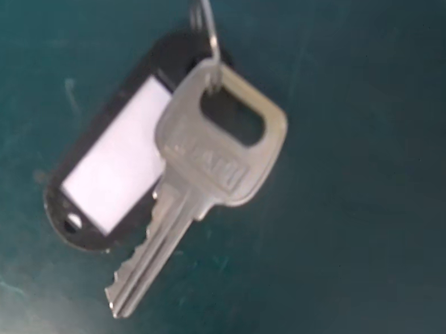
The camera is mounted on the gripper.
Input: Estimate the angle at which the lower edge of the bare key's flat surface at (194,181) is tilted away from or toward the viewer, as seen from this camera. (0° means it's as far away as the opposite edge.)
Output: 3° away
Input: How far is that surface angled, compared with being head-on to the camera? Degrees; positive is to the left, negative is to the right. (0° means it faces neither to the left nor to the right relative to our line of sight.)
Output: -6
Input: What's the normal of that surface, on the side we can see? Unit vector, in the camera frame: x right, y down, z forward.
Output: x=0.17, y=0.03, z=-0.98
